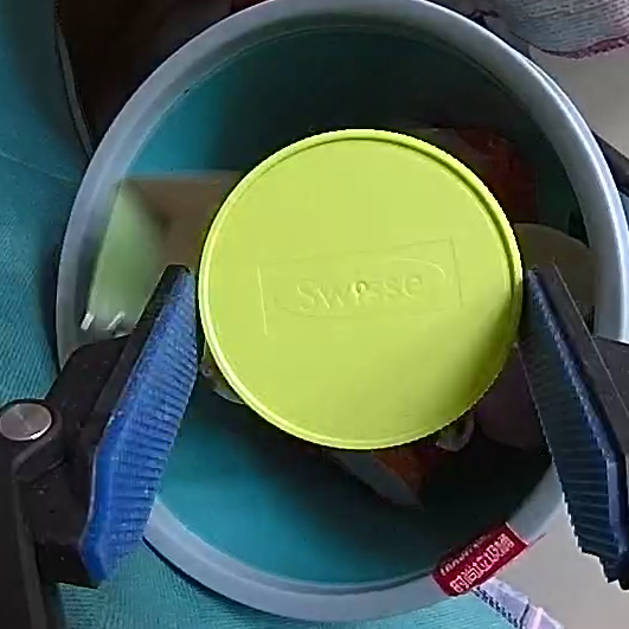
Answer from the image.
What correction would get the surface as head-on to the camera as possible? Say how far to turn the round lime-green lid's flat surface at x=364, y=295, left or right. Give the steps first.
Normal (right, down, forward): [-0.10, 0.05, -0.99]
Result: turn it right by 2 degrees

